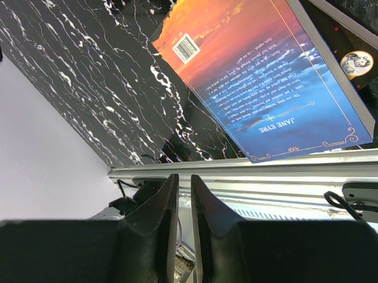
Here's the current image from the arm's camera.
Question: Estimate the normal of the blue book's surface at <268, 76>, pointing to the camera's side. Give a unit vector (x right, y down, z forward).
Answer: x=-0.54, y=0.65, z=-0.53

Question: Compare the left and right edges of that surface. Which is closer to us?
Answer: the right edge

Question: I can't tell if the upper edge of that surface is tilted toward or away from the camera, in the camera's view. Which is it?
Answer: toward the camera

